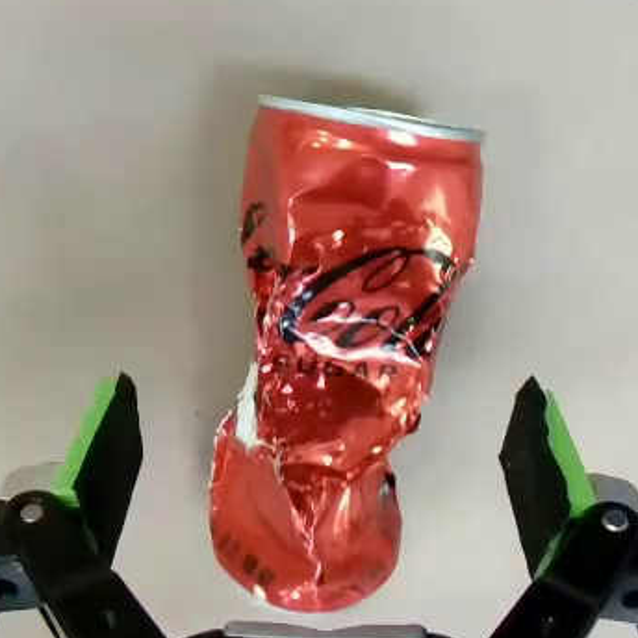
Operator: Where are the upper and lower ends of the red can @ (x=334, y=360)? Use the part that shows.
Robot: (x=374, y=110) and (x=286, y=608)
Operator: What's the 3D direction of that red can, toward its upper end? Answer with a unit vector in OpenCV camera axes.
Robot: [0.14, -0.91, -0.39]
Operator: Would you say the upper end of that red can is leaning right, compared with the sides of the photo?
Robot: yes
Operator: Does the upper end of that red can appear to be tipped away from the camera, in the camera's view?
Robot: no
